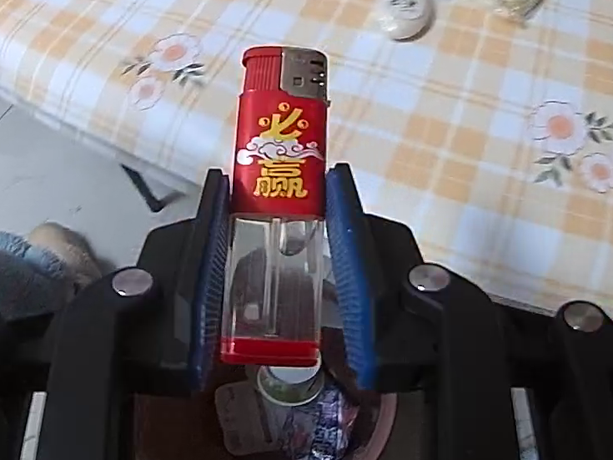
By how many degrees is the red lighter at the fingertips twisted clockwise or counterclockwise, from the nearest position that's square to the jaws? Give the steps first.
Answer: Ends: upper x=289, y=47; lower x=264, y=365
Axis, lower to upper (right, down, forward): (0.06, -0.98, 0.17)
Fingers: (-0.05, -0.56, 0.83)
Result: 6 degrees clockwise
